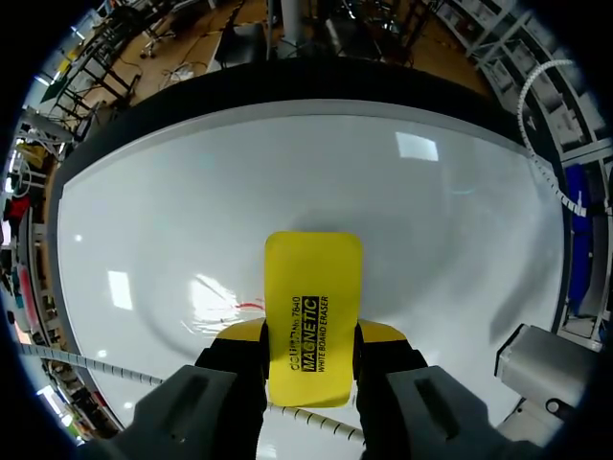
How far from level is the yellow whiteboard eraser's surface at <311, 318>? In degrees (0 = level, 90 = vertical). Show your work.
Normal (right, down, forward): x=-0.01, y=-0.11, z=-0.99
Up: x=-0.01, y=-0.04, z=-1.00
Result: 4 degrees.

